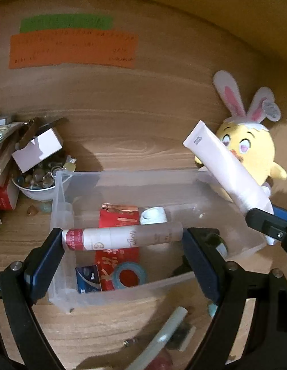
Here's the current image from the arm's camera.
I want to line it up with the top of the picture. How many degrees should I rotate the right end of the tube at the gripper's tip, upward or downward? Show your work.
Ends: right (183, 231); left (62, 240)
Result: turn it 4 deg down
